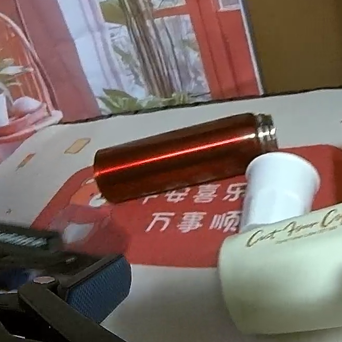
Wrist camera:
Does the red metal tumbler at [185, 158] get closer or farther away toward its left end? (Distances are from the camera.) farther away
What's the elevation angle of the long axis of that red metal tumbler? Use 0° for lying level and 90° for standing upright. 2 degrees
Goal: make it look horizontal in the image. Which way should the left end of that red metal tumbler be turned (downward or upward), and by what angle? turn it 15 degrees upward
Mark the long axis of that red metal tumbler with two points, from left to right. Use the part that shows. [95, 183] and [276, 134]
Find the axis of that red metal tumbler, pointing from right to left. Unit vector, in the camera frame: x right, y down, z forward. (-0.93, 0.25, 0.27)
